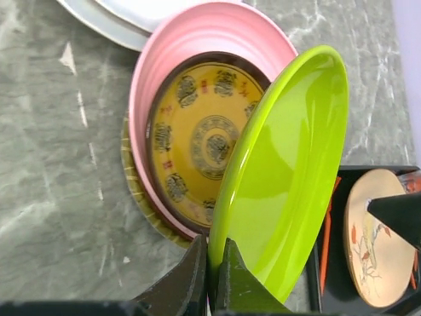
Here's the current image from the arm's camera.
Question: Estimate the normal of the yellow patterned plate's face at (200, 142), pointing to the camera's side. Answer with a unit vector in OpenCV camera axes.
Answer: [0.59, 0.00, -0.81]

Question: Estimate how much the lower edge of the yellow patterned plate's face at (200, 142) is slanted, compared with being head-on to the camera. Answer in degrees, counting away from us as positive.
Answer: -3

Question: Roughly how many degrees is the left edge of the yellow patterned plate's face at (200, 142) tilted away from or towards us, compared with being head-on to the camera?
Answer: 34 deg towards.

